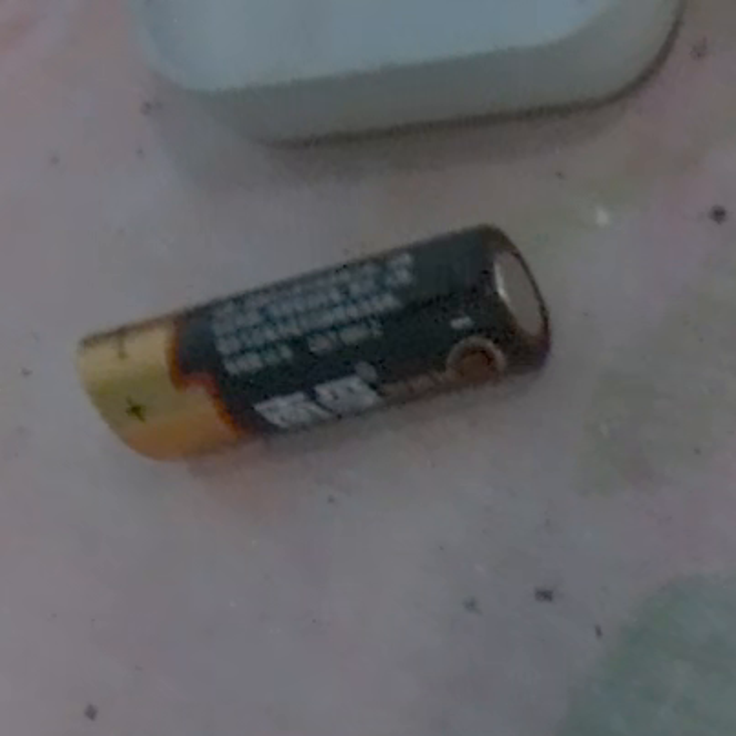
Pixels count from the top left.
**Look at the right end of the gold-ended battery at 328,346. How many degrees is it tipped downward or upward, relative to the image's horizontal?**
Up by 16 degrees

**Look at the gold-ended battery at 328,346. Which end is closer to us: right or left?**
Right

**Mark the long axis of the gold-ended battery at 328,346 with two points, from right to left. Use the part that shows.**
536,285 and 99,414

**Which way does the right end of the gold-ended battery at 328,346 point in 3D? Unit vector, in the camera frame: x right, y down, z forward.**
x=0.81, y=-0.32, z=-0.50

